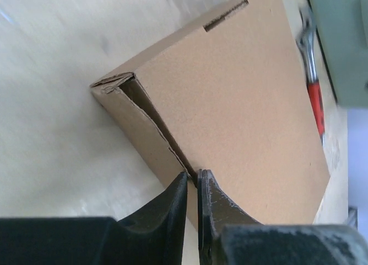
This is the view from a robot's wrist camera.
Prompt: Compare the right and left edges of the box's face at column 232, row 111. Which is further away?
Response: right

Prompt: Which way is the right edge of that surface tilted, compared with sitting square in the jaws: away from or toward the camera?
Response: away

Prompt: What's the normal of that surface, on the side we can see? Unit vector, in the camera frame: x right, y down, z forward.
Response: [0.63, -0.02, -0.78]

